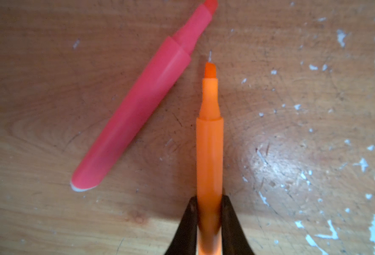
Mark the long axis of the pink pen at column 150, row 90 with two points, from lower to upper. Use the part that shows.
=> column 76, row 191 and column 217, row 0
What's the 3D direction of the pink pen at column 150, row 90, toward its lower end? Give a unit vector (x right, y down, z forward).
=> [-0.64, 0.73, 0.25]
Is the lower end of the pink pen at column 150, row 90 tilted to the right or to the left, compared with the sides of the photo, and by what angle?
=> left by 36 degrees
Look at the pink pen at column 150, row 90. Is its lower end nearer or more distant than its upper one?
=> more distant
